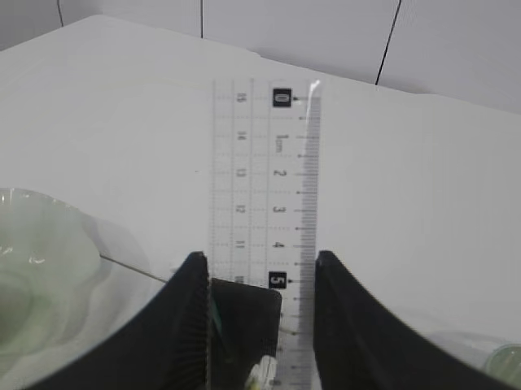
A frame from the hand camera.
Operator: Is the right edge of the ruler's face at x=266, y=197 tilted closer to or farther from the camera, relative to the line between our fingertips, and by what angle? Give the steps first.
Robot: Normal (right, down, forward): x=0.16, y=0.04, z=-0.99
Line between the fingertips: x=1.00, y=-0.01, z=0.03
Result: 8° farther
